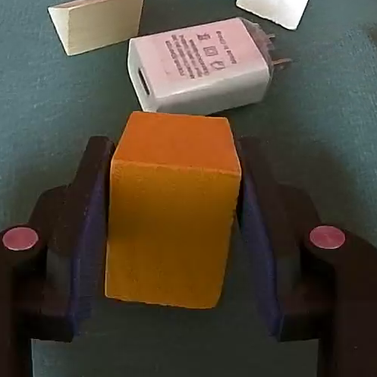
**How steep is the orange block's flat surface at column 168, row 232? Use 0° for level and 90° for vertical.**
52°

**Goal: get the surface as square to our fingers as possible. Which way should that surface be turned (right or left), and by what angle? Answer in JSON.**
{"turn": "right", "degrees": 5}

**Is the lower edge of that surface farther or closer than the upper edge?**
Farther

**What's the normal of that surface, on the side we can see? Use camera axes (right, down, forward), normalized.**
[-0.05, 0.45, -0.89]

